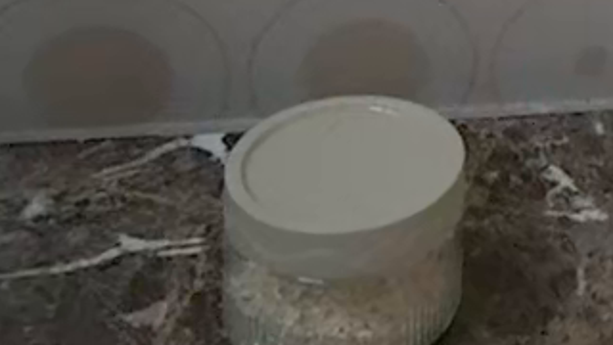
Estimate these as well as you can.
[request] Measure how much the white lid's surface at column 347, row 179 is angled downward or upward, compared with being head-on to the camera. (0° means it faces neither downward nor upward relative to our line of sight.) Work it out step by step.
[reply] Normal (right, down, forward): (-0.06, -0.79, -0.61)
Result: 52 deg upward
